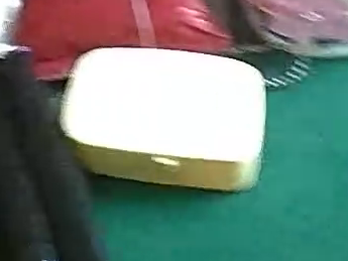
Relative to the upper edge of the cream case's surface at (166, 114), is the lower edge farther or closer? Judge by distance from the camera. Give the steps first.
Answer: Normal (right, down, forward): x=-0.04, y=-0.63, z=-0.78
Result: closer
